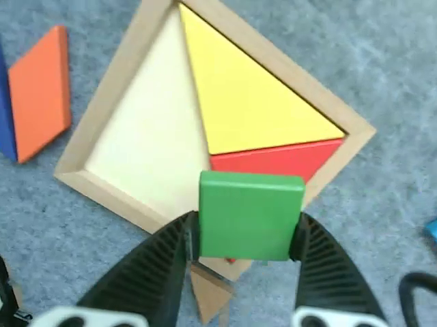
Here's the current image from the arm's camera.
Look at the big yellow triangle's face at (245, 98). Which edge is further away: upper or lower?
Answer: Lower
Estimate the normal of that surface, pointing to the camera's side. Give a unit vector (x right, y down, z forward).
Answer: [-0.04, 0.36, -0.93]
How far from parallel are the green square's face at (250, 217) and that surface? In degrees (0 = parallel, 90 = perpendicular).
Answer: 5 deg
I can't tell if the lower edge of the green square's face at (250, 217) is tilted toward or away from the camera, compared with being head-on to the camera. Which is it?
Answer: Away
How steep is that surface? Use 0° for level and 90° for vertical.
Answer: 4 deg
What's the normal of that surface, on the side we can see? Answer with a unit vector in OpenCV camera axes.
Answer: [-0.05, 0.43, -0.90]
